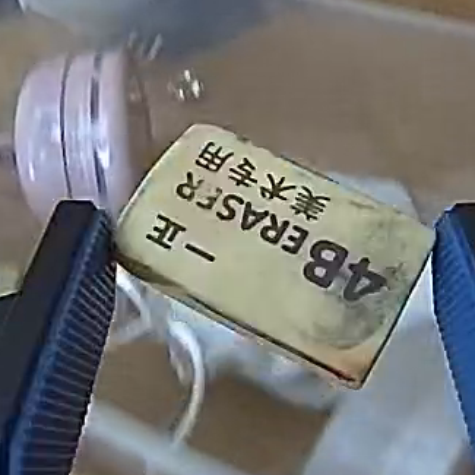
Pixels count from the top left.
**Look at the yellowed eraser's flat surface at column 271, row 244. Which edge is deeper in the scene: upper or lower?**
Upper

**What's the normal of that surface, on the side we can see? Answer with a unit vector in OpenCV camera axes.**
x=-0.01, y=-0.41, z=-0.91

